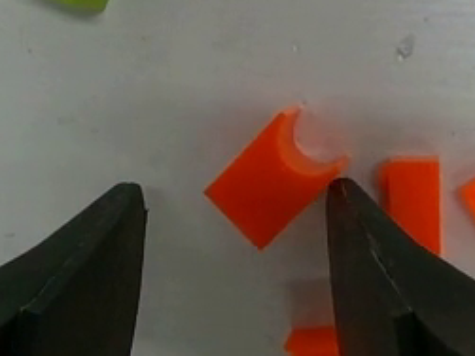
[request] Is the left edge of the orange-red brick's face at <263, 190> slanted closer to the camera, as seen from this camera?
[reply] No.
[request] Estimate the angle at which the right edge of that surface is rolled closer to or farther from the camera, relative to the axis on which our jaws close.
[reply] Closer to the camera by 12°.
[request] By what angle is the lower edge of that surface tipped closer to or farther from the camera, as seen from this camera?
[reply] Farther from the camera by 7°.
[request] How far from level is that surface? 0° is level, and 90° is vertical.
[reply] 3°.
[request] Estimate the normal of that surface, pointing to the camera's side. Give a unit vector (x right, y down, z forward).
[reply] x=-0.24, y=0.11, z=-0.96
